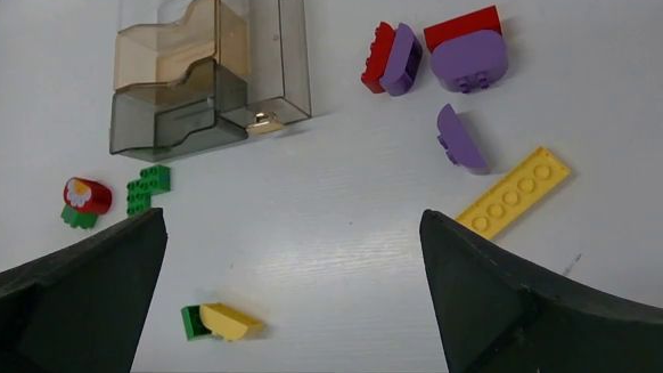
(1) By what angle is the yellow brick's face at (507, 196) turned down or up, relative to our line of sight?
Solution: Up by 13°.
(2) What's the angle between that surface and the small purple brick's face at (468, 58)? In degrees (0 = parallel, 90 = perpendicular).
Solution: 8°.
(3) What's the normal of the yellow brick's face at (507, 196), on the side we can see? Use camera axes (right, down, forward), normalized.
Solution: (-0.50, -0.25, -0.83)
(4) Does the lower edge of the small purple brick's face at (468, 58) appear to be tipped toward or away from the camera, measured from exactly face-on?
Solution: Toward.
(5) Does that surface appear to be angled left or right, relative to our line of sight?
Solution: Left.
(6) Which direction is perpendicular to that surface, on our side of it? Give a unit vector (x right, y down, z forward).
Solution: (-0.43, -0.15, -0.89)
